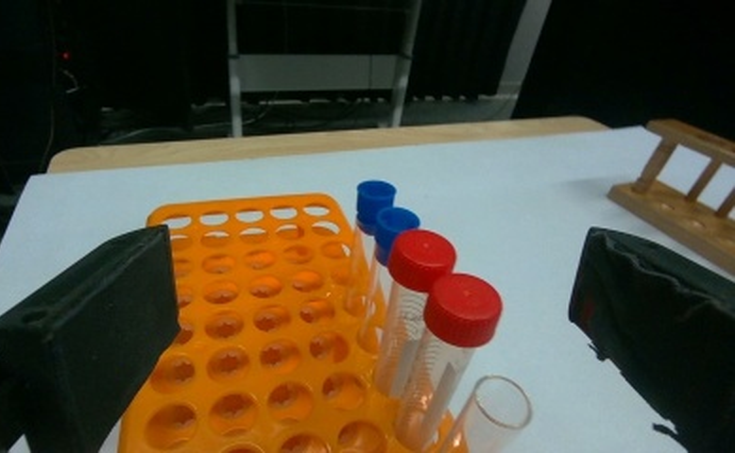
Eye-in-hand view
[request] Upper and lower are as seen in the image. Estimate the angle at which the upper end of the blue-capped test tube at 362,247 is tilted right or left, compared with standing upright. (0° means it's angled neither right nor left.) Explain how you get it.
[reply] Ends: upper 372,179; lower 352,315
Axis, lower to upper (right, down, forward): [0.12, -0.78, -0.61]
Up: [0.14, -0.80, -0.58]
Result: 1 degree left.
